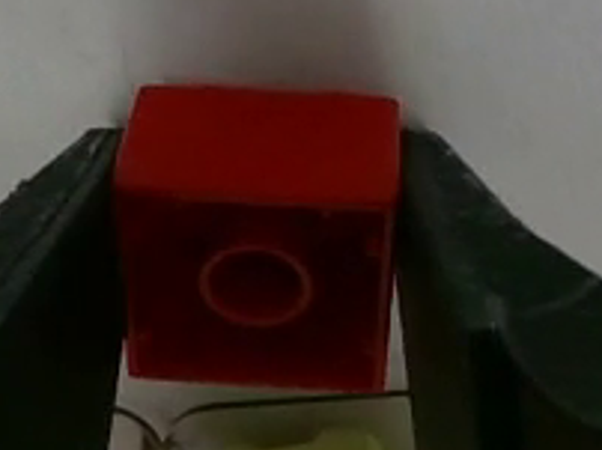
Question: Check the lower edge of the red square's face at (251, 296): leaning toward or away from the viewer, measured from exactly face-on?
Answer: Away from the viewer

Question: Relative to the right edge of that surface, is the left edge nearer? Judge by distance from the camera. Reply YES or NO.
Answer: NO

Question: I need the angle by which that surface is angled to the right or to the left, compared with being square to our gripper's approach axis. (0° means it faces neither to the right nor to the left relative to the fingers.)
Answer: 6 degrees to the left

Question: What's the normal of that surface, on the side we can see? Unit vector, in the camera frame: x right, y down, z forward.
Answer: [-0.10, 0.62, -0.78]

